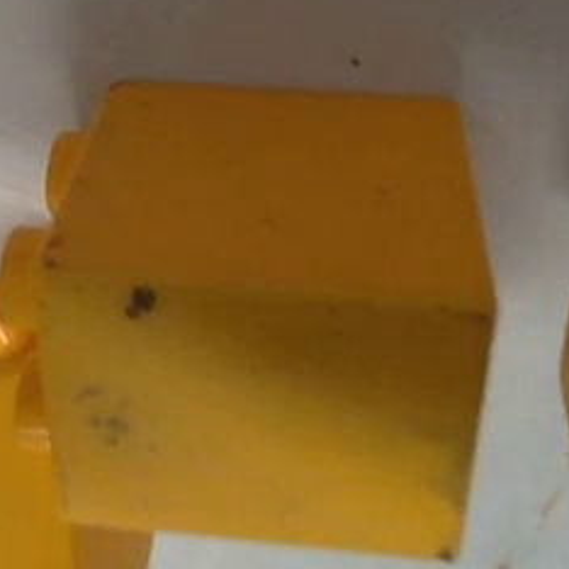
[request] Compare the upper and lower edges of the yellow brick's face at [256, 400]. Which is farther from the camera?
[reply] lower
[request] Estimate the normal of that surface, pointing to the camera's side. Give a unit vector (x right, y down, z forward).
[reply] [-0.06, 0.66, -0.75]
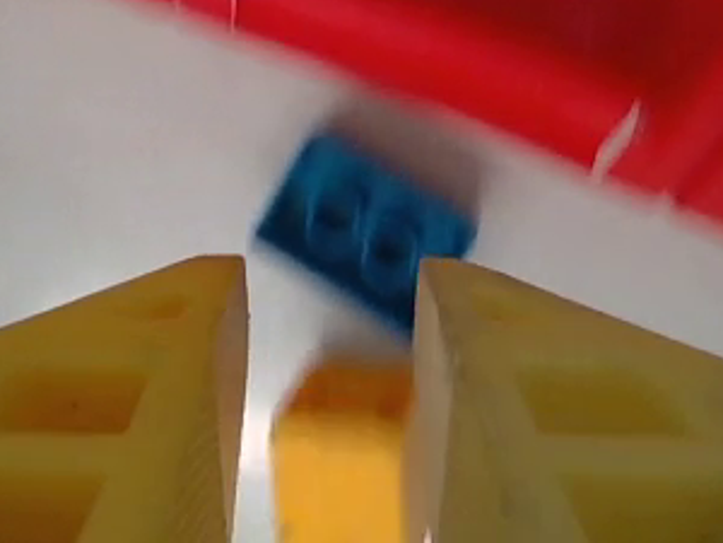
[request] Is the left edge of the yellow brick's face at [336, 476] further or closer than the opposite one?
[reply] further
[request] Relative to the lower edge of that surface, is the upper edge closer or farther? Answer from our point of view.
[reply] closer
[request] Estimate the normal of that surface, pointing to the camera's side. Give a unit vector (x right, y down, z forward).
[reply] [-0.12, 0.35, -0.93]
